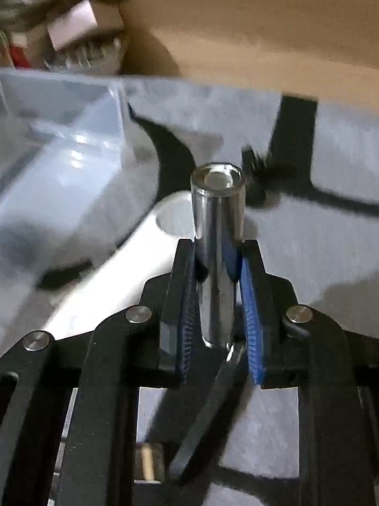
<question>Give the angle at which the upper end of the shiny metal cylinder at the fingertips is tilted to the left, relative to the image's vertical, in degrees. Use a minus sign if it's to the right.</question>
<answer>-2</answer>
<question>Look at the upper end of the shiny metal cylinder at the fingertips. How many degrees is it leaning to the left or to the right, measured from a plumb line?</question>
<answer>0 degrees</answer>
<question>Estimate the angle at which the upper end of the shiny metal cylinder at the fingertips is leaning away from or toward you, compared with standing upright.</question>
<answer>14 degrees away from me</answer>
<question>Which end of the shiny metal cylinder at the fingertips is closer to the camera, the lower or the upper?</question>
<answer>the upper end</answer>
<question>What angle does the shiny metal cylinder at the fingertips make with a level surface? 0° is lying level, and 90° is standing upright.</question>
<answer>76 degrees</answer>
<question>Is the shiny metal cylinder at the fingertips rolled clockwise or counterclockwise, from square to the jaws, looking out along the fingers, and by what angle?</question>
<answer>1 degree clockwise</answer>
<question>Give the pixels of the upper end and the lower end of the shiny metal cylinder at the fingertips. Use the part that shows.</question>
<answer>column 222, row 163 and column 214, row 347</answer>
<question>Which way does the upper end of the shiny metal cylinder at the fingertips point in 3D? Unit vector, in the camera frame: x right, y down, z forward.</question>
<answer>[-0.02, -0.73, -0.68]</answer>
